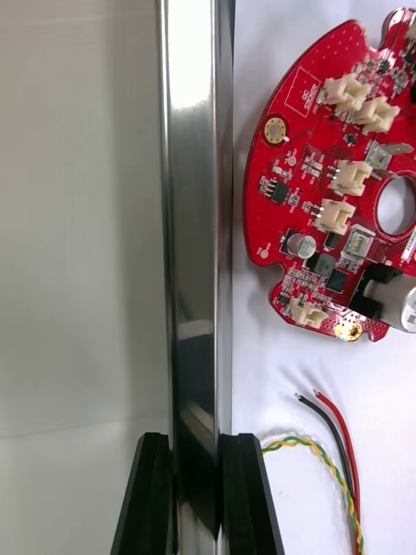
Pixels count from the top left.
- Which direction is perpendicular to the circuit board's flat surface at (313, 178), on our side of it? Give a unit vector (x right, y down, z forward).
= x=0.24, y=0.24, z=-0.94
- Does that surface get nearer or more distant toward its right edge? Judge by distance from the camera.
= More distant
